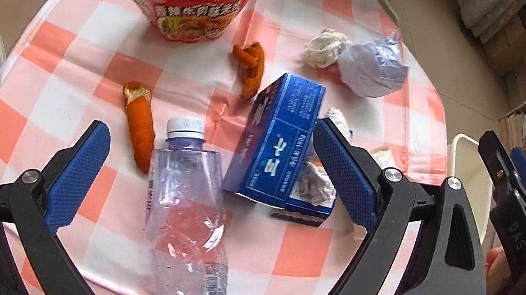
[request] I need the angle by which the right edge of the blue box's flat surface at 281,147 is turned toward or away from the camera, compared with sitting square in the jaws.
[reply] Away by 6°
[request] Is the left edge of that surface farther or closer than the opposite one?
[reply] Closer
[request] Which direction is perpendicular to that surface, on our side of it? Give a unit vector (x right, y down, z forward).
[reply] [0.30, -0.11, -0.95]
